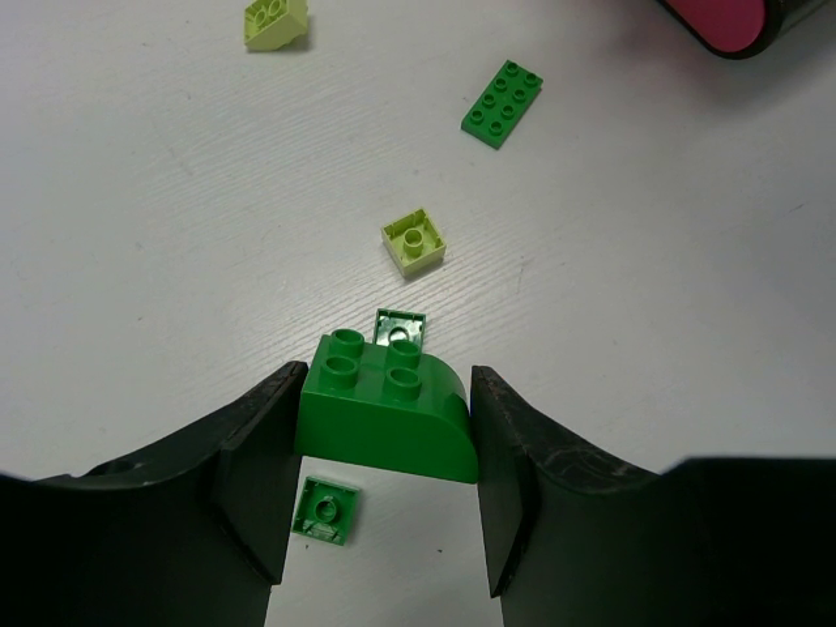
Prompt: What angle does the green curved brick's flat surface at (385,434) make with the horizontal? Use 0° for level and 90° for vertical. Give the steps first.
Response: Normal (right, down, forward): [-0.05, 0.39, -0.92]
Up: [0.02, -0.23, -0.97]
Result: 37°.

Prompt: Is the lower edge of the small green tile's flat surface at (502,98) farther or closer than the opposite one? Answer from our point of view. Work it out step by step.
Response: Normal (right, down, forward): [0.06, -0.21, -0.98]
Result: Closer.

